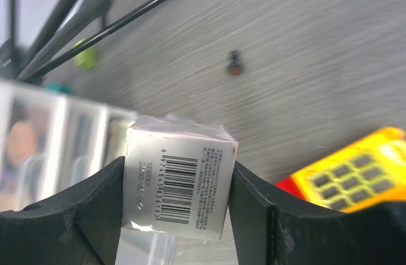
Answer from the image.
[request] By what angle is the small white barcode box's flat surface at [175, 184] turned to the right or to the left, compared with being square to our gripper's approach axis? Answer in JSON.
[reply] {"direction": "left", "degrees": 4}
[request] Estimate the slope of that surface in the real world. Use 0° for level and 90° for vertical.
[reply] 32 deg.
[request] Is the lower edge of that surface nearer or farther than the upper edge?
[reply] Farther.
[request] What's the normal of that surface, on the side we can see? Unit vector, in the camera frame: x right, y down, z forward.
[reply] [0.04, 0.18, -0.98]
